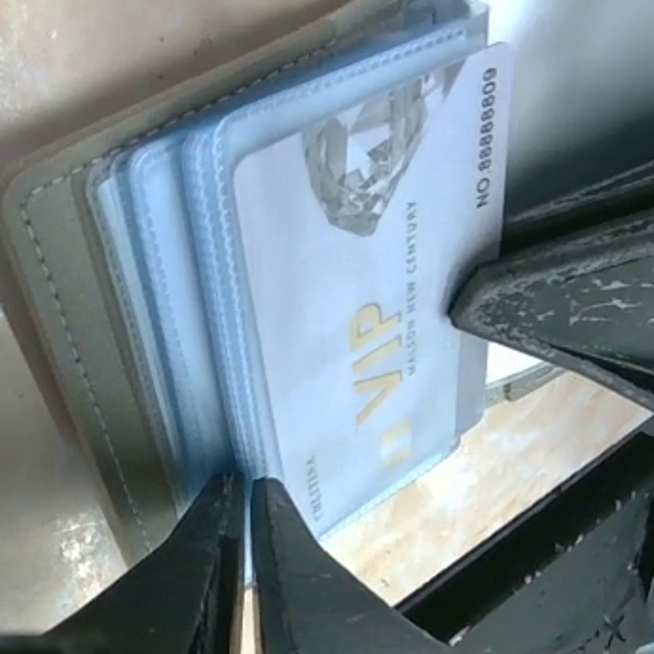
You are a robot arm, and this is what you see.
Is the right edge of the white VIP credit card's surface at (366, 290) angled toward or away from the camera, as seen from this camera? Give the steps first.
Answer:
Normal (right, down, forward): [0.63, 0.40, -0.66]
Result: Away.
